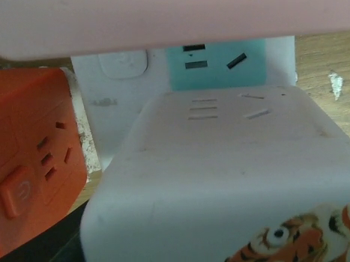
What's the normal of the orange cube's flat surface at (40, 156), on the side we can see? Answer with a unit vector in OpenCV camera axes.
(0.99, -0.07, -0.12)
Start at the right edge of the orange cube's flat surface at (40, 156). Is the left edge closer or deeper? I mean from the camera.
Closer
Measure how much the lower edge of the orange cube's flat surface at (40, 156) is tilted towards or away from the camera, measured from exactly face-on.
4 degrees towards
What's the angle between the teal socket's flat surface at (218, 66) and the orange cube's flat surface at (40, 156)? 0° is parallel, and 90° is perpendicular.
89 degrees
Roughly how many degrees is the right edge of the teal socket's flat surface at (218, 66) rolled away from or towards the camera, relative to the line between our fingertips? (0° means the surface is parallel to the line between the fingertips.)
7 degrees away
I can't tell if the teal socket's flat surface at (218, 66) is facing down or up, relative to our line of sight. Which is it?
Down
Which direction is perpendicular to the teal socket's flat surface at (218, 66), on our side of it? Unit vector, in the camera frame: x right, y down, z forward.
(-0.08, 0.45, -0.89)
